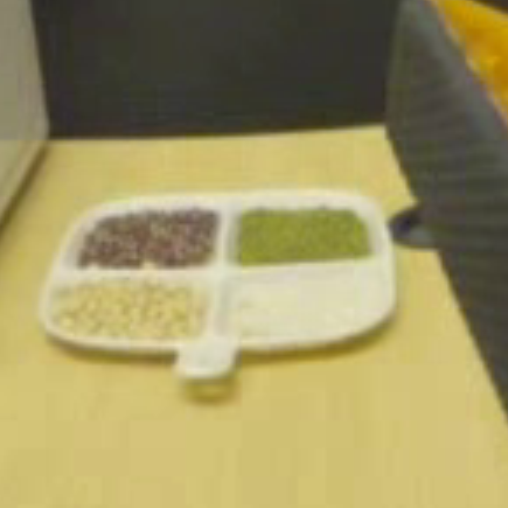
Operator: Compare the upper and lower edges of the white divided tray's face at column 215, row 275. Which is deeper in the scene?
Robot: The upper edge.
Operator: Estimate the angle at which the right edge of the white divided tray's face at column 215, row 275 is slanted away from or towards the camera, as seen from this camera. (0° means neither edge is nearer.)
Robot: Towards the camera by 5°.
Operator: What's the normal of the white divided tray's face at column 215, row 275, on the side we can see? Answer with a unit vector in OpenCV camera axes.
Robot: [-0.05, -0.82, -0.56]
